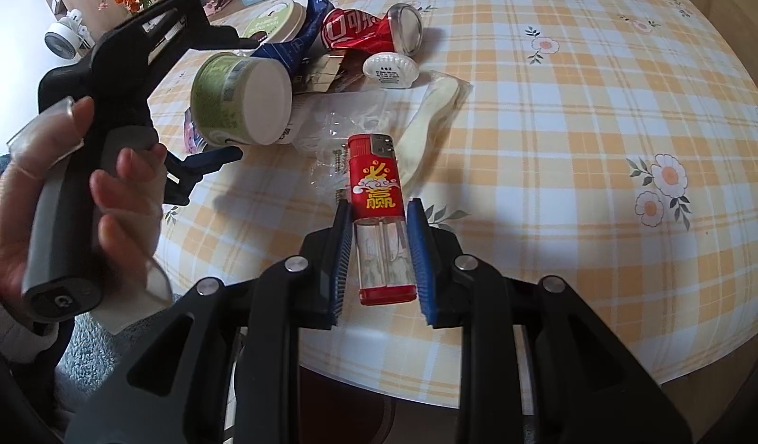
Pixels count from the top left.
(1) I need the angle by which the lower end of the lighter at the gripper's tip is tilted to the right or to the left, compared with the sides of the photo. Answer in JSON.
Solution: {"direction": "right", "degrees": 8}
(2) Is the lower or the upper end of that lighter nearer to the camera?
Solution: The lower end.
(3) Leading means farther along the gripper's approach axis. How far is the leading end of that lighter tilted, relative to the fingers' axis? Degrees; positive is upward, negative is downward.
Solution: 35
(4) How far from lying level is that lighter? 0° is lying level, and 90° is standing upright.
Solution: 2°.
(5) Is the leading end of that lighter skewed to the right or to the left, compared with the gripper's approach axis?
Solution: Left.
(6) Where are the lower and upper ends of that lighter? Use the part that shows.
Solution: x=391, y=303 and x=369, y=133
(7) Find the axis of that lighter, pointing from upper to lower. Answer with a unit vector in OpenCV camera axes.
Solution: x=0.11, y=0.91, z=-0.40
